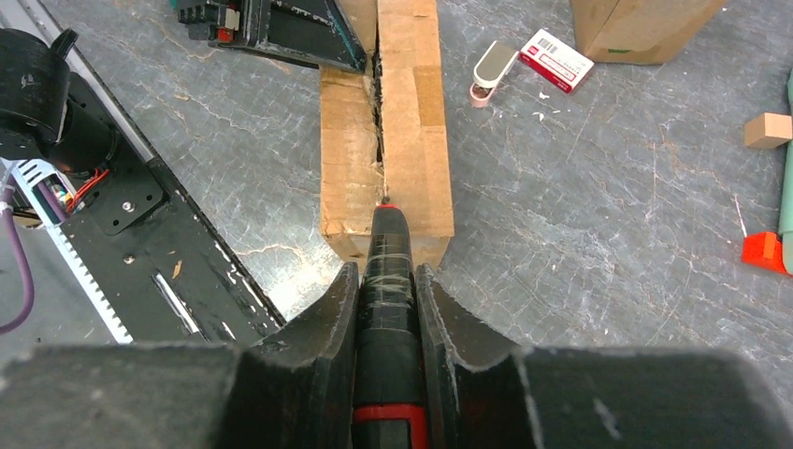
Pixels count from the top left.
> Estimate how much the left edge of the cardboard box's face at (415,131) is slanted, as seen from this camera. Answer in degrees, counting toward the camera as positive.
8
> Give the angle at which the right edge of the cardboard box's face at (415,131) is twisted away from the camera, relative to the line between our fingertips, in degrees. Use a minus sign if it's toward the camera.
4
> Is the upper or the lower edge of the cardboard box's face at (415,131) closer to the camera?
lower
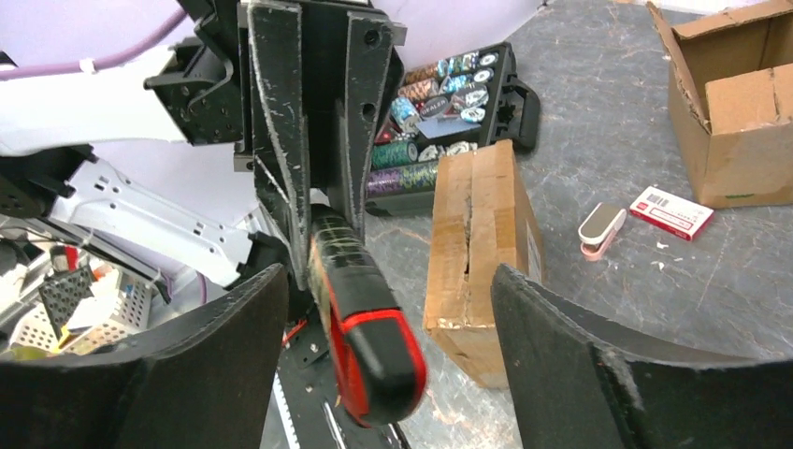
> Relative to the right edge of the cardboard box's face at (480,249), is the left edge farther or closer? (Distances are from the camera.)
farther
